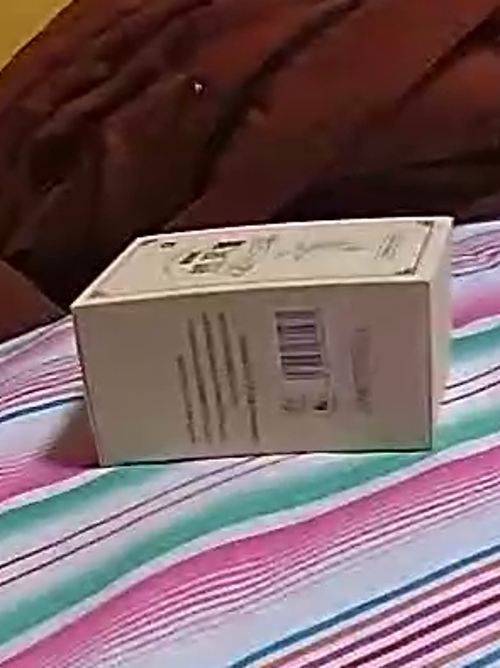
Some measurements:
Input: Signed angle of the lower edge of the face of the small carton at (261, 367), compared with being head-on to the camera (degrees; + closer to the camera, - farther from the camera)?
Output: -26
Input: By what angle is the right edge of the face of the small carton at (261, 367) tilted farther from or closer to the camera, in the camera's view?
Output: 14° closer
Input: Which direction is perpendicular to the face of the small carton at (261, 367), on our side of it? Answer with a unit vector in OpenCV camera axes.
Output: (-0.23, 0.39, -0.89)
